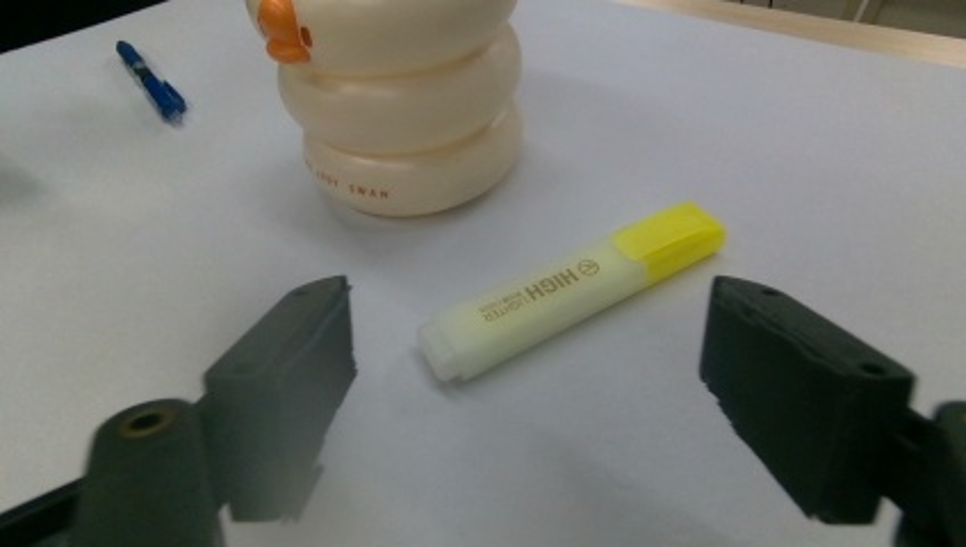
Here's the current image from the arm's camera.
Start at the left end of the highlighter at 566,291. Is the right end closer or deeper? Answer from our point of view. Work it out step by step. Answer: Ends: right 719,219; left 425,359
Axis, left to right (right, down, forward): (0.88, -0.38, 0.29)
Result: Deeper
